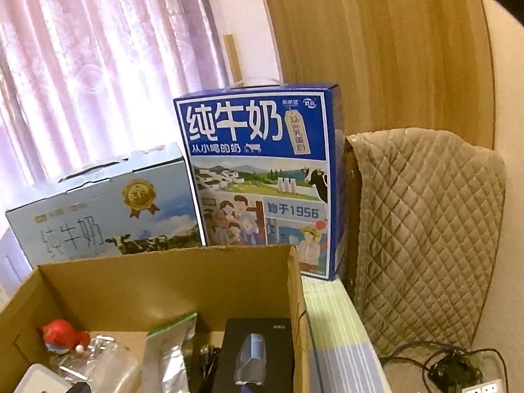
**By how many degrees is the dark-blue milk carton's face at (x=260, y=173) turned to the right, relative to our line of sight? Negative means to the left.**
-23

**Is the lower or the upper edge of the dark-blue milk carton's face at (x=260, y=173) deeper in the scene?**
lower

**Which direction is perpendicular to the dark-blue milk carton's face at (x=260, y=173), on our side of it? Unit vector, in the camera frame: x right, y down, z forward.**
(-0.38, 0.38, -0.84)

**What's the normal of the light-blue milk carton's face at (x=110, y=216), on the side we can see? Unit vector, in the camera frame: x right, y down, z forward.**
(0.30, 0.35, -0.89)

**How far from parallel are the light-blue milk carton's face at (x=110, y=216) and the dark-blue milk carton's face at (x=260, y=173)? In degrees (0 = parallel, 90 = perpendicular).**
39°

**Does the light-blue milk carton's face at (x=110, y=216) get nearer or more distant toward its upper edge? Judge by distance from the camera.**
nearer

